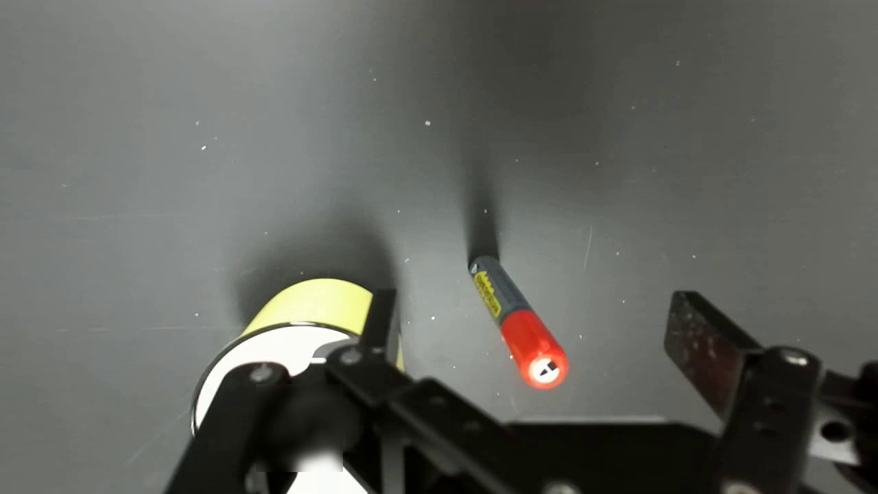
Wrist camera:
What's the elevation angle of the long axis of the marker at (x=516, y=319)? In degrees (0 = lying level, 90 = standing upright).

87°

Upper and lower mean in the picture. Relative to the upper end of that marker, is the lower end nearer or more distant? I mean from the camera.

nearer

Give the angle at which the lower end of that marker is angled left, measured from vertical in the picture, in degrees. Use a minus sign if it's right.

-31

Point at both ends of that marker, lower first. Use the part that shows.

(x=555, y=386) and (x=478, y=257)

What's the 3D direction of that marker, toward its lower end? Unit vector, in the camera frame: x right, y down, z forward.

[0.10, 0.28, -0.95]

